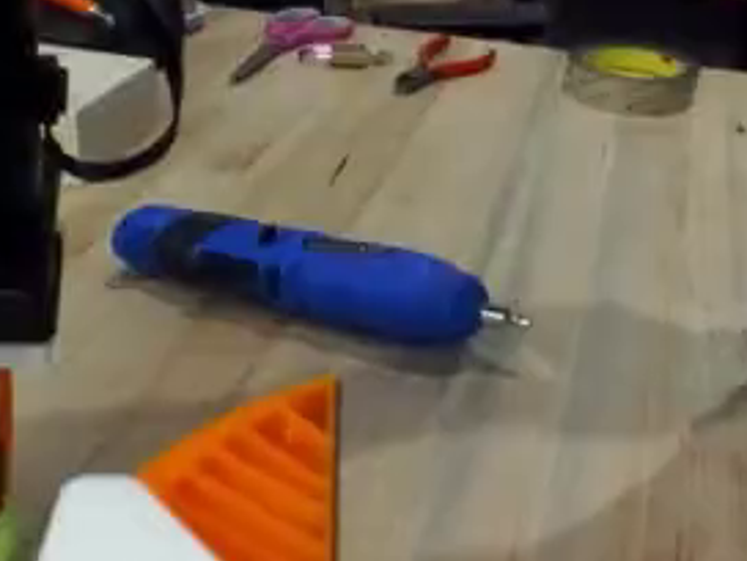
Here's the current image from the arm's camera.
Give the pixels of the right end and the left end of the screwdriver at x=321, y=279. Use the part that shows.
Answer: x=528, y=325 and x=113, y=232
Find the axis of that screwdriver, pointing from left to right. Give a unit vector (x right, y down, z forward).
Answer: [0.93, 0.21, -0.31]
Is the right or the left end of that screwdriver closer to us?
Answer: Right
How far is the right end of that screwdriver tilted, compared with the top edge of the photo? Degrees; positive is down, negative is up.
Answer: 13
